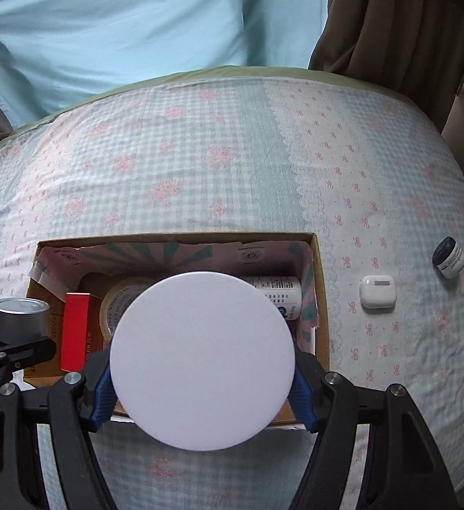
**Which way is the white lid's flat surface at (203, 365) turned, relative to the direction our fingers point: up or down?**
Up.

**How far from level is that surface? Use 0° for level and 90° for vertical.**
11 degrees.

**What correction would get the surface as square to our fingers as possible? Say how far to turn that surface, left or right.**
0 degrees.

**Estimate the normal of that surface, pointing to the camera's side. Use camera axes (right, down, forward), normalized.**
[0.13, -0.43, -0.90]

